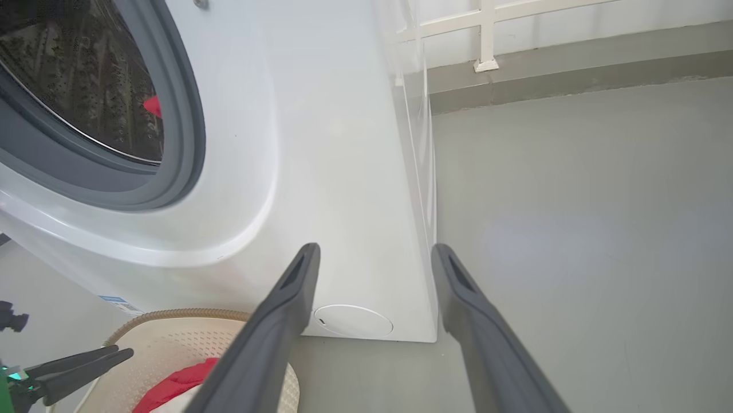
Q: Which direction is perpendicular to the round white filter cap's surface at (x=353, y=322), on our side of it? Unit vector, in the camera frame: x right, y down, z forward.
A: [-0.15, 0.71, -0.69]
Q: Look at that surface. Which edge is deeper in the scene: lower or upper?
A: The lower edge.
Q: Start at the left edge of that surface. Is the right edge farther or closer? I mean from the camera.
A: Closer.
